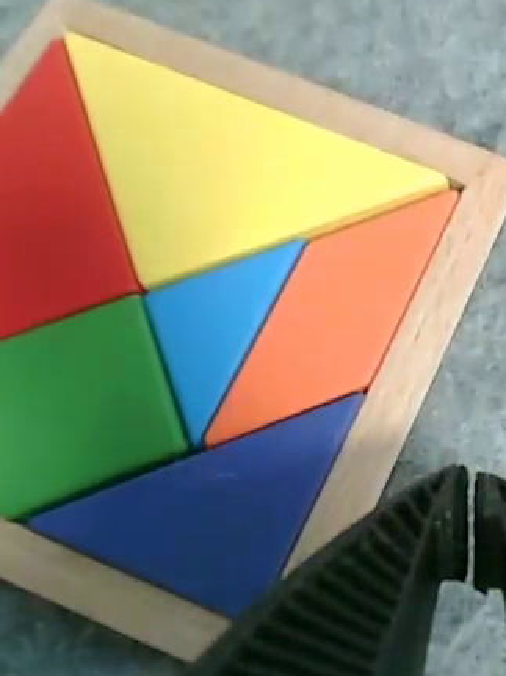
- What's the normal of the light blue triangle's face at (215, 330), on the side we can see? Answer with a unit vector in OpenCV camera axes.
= [-0.25, -0.32, -0.91]
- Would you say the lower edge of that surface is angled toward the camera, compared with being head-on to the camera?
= yep
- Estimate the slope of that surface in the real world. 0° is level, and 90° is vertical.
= 1 deg
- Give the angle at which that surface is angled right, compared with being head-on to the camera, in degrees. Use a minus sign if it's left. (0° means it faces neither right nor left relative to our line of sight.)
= -18
